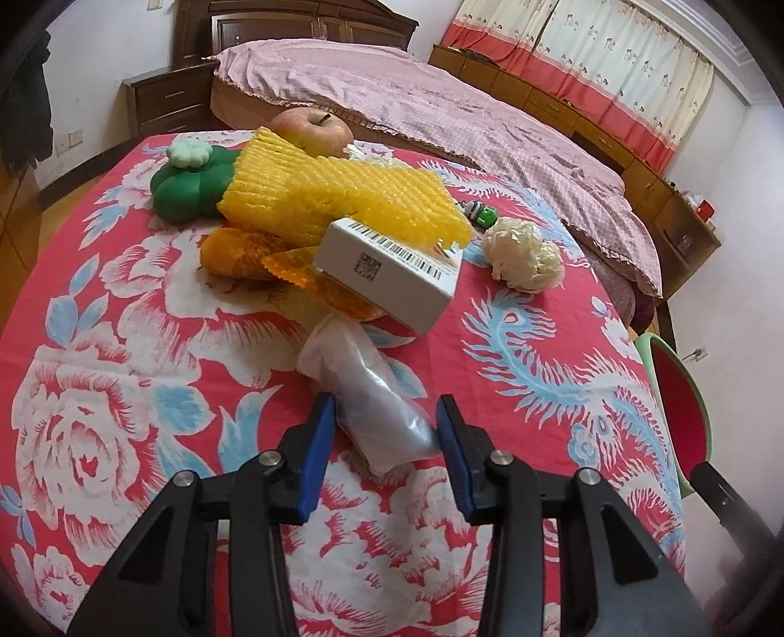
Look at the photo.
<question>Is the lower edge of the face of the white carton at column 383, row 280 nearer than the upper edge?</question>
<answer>nope</answer>
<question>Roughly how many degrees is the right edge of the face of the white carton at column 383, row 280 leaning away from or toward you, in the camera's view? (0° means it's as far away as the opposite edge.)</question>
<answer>15 deg toward</answer>
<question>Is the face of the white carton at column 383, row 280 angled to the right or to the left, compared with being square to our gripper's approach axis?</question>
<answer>left</answer>
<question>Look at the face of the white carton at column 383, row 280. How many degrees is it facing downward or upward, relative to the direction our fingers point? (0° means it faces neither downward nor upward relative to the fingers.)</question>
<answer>10 deg down</answer>
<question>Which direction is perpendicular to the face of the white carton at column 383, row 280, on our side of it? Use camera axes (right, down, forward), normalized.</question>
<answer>x=-0.21, y=0.40, z=-0.89</answer>
